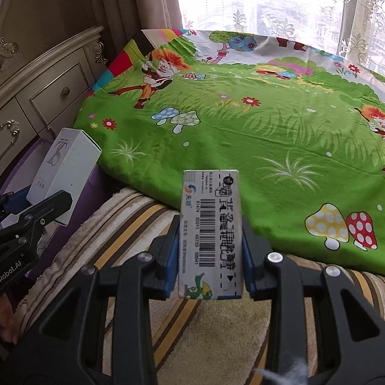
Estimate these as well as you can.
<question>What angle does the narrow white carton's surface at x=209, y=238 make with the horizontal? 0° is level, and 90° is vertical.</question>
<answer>7°.</answer>
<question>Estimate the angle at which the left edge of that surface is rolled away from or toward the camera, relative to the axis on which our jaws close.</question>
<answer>Away from the camera by 3°.</answer>
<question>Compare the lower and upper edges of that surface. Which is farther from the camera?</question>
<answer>The upper edge.</answer>
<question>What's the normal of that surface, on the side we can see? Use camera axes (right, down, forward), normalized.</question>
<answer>(-0.13, -0.44, -0.89)</answer>
